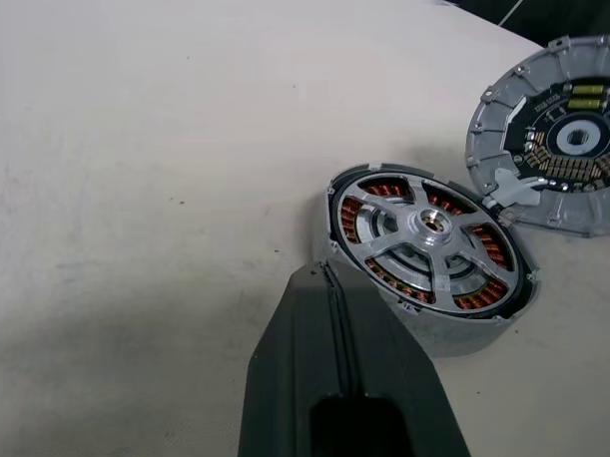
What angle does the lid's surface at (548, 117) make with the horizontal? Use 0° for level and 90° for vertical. 68 degrees
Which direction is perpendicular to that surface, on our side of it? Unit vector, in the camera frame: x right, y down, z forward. x=-0.48, y=0.12, z=-0.87
